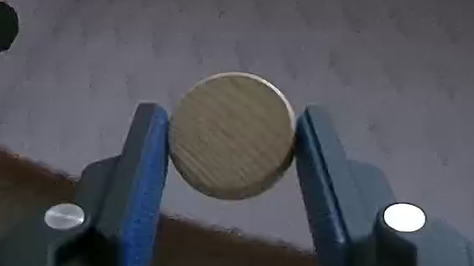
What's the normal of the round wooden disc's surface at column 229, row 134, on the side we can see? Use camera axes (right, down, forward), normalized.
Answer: (-0.11, -0.28, -0.95)
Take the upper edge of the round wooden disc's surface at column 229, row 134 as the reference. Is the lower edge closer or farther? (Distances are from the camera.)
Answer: Closer.
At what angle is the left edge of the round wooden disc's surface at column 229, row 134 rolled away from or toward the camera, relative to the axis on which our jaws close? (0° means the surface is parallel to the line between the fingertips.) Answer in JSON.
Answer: {"direction": "away", "degrees": 8}
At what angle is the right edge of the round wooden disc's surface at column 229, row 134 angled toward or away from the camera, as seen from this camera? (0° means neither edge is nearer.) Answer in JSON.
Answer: {"direction": "toward", "degrees": 7}
